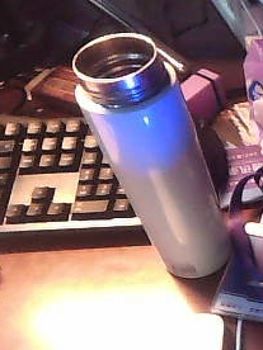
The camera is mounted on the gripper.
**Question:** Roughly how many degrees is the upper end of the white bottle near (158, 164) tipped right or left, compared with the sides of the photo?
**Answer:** 21 deg left

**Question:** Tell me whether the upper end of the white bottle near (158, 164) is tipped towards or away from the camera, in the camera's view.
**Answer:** towards the camera

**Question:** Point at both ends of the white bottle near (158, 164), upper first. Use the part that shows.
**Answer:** (109, 35) and (201, 276)

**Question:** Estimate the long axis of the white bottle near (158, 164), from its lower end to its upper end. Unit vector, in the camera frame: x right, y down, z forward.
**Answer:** x=-0.28, y=-0.74, z=-0.61

